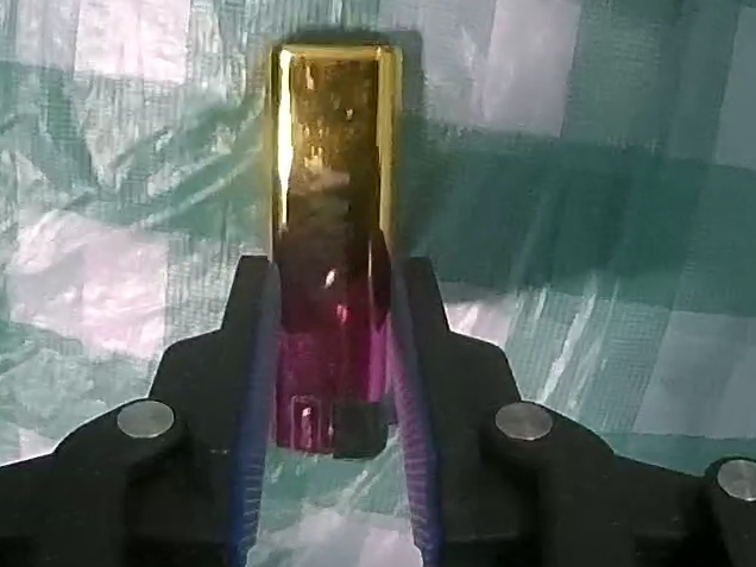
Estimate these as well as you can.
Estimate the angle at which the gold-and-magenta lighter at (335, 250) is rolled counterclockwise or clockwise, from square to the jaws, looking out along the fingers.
1 deg CW
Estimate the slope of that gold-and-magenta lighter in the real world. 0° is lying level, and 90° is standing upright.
5 deg
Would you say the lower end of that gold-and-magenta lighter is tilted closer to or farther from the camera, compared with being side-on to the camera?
farther
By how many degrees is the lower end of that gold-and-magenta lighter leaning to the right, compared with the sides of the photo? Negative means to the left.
-1
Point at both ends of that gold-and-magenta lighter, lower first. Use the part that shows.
(331, 457) and (338, 41)
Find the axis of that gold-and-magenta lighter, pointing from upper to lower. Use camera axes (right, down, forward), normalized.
[-0.03, 0.95, 0.32]
